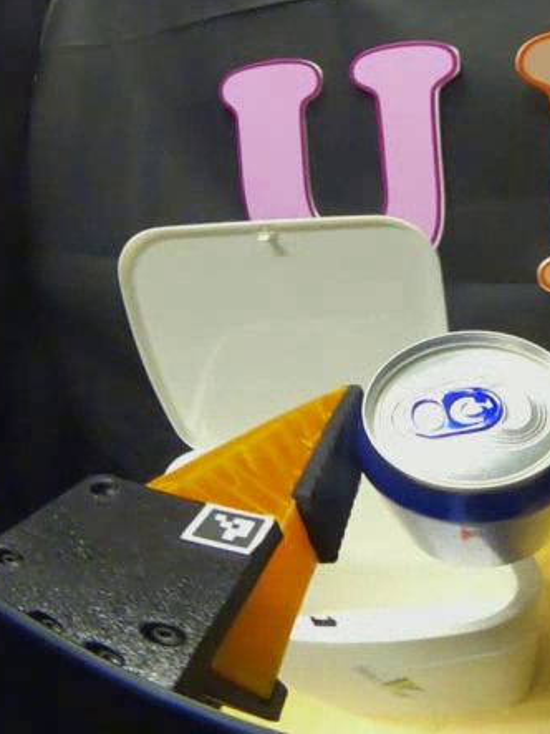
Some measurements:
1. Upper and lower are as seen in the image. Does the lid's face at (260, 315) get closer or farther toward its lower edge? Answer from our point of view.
farther
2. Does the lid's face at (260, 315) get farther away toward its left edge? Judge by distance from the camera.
yes
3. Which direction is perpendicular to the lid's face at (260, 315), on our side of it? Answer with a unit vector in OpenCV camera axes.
(-0.11, 0.54, -0.83)
